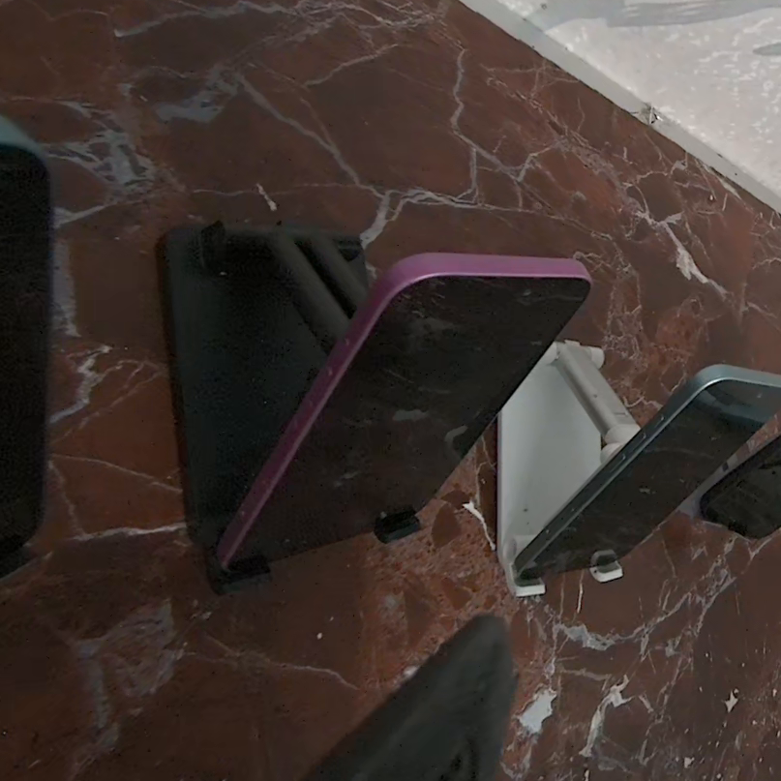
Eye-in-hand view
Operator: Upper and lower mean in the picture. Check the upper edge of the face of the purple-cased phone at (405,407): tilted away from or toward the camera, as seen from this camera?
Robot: toward
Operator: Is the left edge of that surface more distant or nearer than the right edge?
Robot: nearer
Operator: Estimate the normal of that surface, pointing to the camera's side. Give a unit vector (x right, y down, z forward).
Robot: (0.34, 0.81, -0.48)
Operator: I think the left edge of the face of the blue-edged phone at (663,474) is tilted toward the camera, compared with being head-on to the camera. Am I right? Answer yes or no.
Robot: yes
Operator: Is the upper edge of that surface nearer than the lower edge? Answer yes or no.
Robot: yes
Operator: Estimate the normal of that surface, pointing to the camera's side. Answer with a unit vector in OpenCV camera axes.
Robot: (0.18, 0.79, -0.58)
